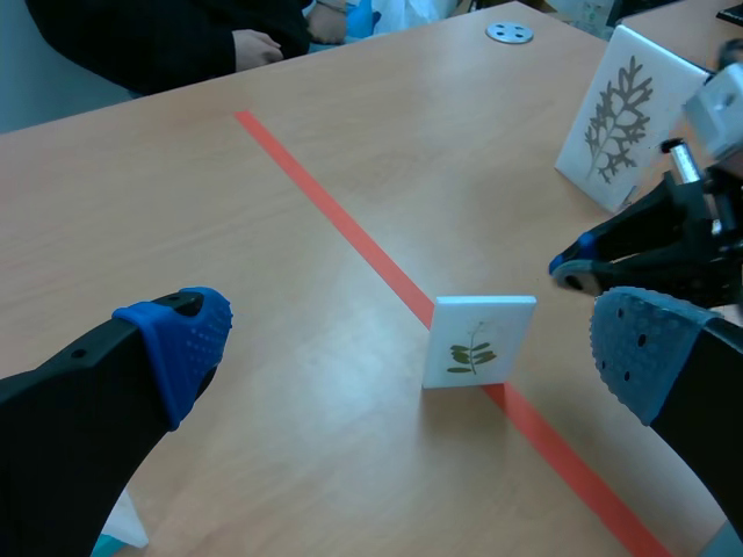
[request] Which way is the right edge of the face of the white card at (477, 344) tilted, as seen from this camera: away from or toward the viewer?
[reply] Away
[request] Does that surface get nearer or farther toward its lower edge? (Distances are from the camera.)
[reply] Farther
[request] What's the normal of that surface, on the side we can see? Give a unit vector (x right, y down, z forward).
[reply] [0.10, 0.66, -0.74]
